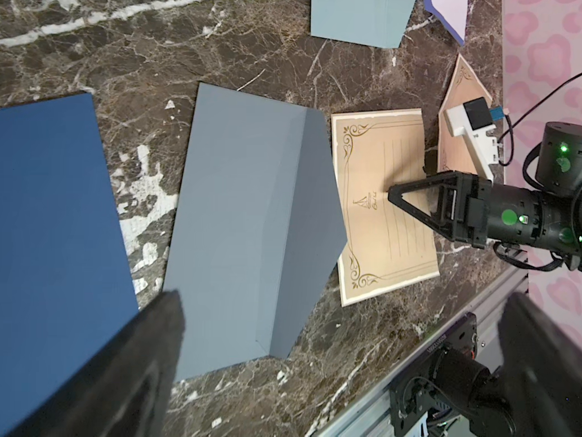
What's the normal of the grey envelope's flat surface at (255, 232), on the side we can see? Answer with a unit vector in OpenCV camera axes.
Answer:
x=0.58, y=0.25, z=-0.78
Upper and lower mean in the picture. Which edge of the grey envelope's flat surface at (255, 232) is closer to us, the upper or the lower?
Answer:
the upper edge
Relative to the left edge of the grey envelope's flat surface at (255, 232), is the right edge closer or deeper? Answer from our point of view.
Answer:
deeper
